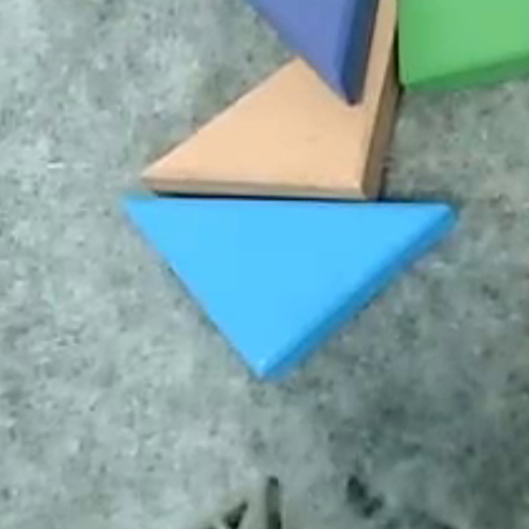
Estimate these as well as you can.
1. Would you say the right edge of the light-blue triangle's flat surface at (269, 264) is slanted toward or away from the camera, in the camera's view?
toward
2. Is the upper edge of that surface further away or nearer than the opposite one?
further away
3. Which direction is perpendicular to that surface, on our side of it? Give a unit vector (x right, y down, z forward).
[-0.34, -0.25, -0.91]
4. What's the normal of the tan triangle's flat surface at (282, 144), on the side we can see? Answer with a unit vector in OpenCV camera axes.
[-0.44, -0.38, -0.81]
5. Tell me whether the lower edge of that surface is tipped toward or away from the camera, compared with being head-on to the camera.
toward
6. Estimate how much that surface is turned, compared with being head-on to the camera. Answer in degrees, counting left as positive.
29
